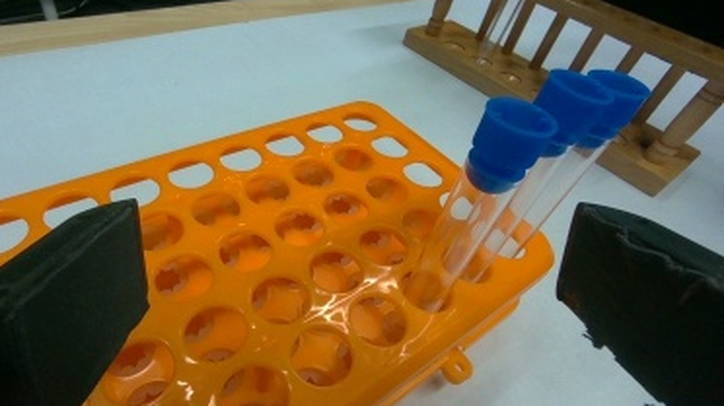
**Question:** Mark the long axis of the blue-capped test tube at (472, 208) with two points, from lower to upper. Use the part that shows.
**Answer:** (418, 306) and (528, 104)

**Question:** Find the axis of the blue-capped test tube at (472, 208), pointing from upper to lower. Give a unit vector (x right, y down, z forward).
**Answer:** [-0.17, 0.67, 0.72]

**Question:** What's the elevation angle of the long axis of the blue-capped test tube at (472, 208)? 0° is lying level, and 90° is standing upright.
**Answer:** 86°

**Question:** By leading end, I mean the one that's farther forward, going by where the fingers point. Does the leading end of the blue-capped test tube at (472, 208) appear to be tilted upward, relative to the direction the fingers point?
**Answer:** no

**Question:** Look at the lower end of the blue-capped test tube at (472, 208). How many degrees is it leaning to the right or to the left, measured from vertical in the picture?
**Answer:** left by 29°

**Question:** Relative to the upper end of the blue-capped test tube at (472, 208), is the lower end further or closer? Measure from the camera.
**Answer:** further

